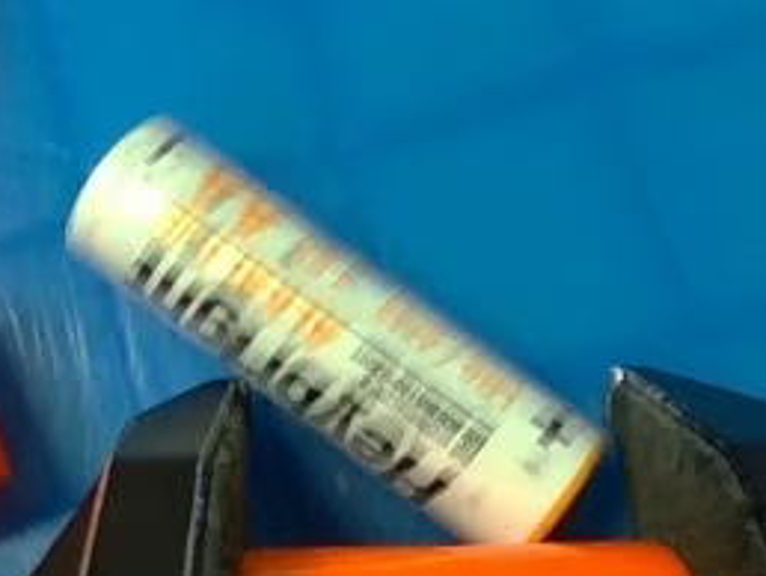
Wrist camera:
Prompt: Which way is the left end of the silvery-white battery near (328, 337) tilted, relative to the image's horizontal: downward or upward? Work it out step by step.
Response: Ends: left (97, 167); right (564, 511)
Result: up

